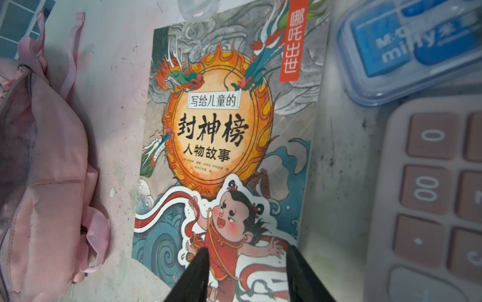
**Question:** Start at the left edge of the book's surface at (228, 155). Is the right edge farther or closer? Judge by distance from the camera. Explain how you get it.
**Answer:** Normal (right, down, forward): x=-0.49, y=-0.06, z=-0.87
Result: closer

